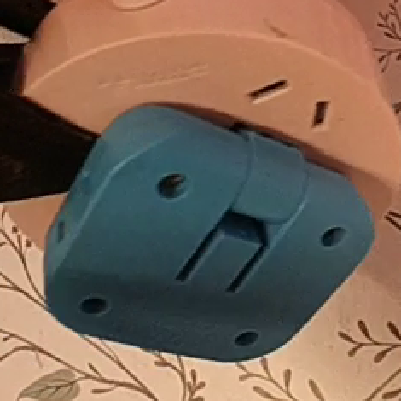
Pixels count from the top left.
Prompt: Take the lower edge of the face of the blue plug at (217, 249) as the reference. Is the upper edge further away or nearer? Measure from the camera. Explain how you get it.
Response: Normal (right, down, forward): [0.16, 0.61, -0.78]
Result: nearer

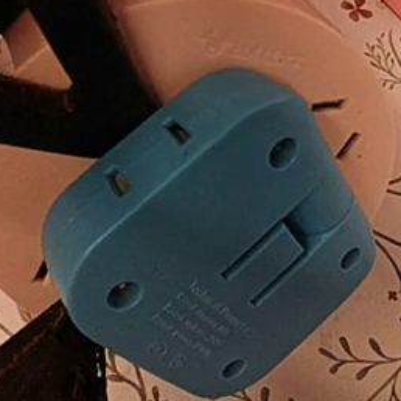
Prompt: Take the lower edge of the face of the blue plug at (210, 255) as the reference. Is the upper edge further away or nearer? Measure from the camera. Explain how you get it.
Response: Normal (right, down, forward): [0.45, 0.49, -0.75]
Result: nearer

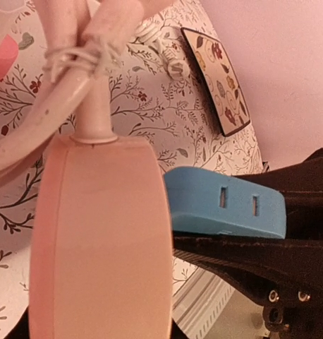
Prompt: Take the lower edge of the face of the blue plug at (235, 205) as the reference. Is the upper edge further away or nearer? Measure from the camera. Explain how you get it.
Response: Normal (right, down, forward): [0.24, -0.42, -0.87]
Result: further away

